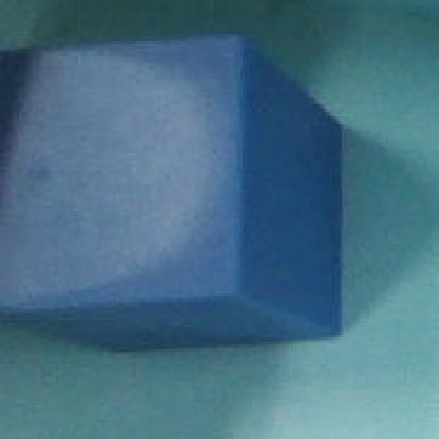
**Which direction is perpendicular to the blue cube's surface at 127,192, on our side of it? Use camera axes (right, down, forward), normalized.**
[-0.40, -0.29, -0.87]

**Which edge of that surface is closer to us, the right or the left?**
the right edge

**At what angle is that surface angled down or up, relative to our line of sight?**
20° up

